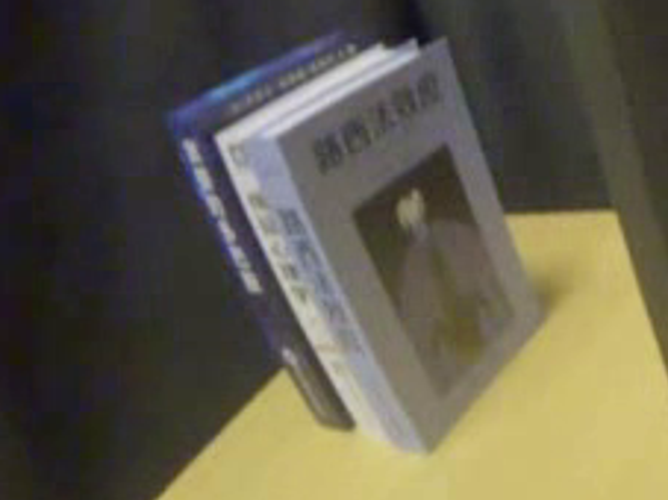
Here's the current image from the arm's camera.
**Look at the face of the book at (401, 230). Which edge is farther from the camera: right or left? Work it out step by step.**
Normal (right, down, forward): (0.67, 0.01, -0.75)
Result: right

